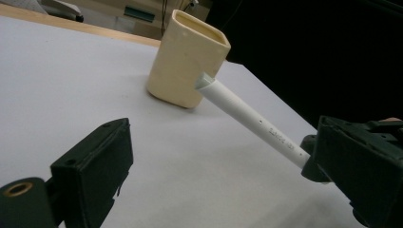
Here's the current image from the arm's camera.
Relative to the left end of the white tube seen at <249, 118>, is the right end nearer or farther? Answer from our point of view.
Farther
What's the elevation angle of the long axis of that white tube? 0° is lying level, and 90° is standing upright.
15°
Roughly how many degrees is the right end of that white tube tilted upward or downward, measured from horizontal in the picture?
38° downward
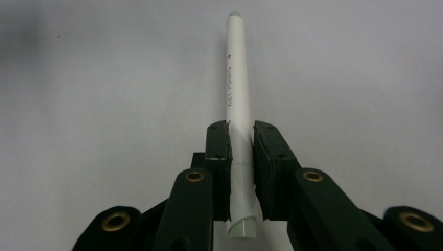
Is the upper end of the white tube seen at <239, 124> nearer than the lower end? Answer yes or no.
No
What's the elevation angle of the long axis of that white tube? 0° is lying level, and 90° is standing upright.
2°
